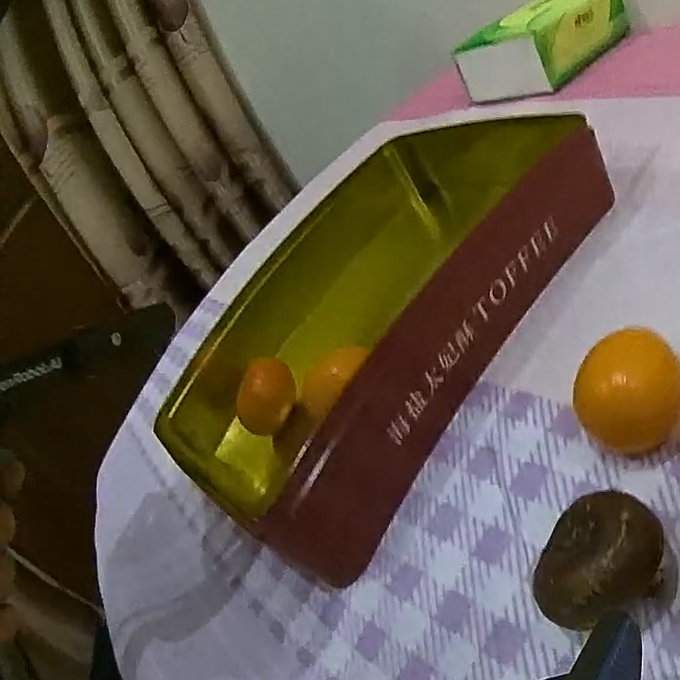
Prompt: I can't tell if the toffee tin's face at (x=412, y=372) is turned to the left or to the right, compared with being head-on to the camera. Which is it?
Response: Right

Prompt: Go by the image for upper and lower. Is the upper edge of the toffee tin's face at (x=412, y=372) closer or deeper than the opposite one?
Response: Closer

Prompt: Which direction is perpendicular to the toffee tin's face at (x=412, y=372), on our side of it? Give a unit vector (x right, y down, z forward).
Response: (0.50, 0.11, -0.86)

